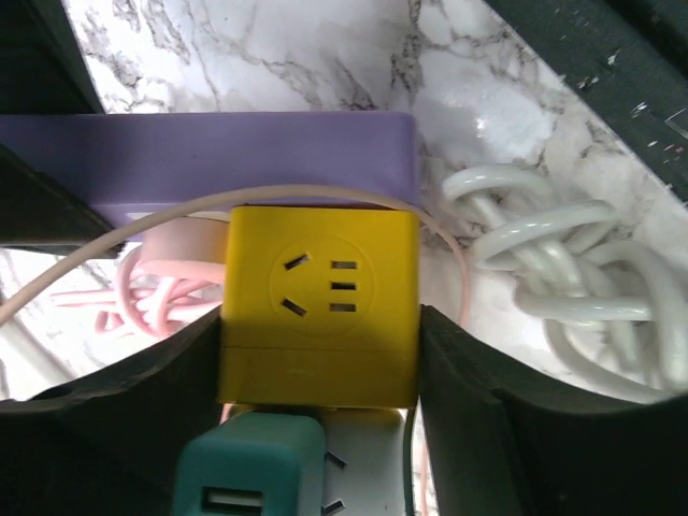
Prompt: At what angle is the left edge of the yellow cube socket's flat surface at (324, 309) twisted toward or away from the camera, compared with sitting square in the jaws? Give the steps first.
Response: Normal (right, down, forward): x=0.01, y=-0.23, z=-0.97
Line between the fingertips: x=1.00, y=0.00, z=-0.01
Result: Toward by 1°.

